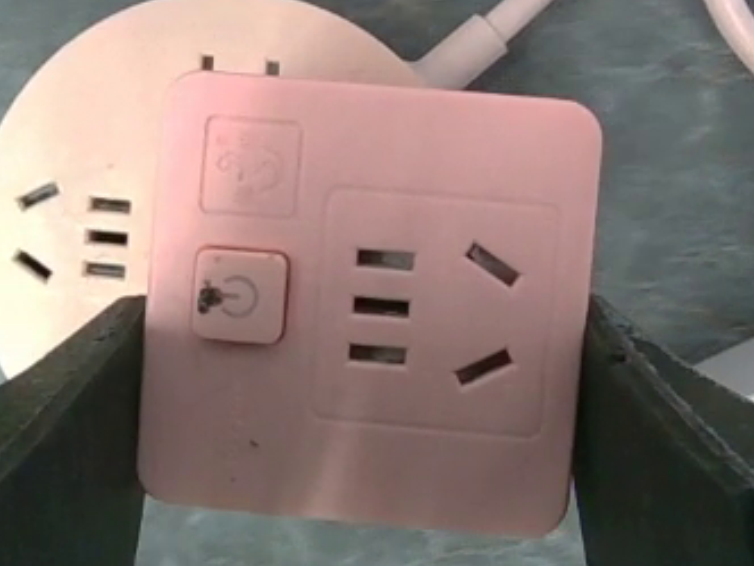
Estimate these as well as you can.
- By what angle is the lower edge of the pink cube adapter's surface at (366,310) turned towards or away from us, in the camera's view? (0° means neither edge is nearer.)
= Away from us by 6°.
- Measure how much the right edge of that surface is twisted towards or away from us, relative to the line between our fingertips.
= Towards us by 1°.
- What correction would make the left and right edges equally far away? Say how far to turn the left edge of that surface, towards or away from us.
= Turn it towards us by 2°.
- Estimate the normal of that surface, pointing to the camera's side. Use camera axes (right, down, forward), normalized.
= x=-0.02, y=0.09, z=-1.00
